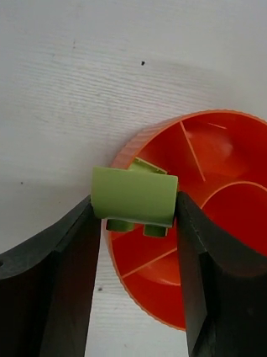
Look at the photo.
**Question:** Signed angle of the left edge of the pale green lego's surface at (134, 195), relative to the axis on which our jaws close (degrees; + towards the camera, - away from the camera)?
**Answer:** -1

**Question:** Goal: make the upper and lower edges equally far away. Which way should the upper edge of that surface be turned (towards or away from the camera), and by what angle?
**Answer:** turn it away from the camera by 6°

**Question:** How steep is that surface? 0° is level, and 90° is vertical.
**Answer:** 16°

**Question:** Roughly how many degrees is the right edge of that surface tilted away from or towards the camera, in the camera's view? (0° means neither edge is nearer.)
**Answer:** towards by 4°

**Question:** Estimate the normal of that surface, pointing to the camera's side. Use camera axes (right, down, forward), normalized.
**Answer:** (-0.07, 0.05, -1.00)

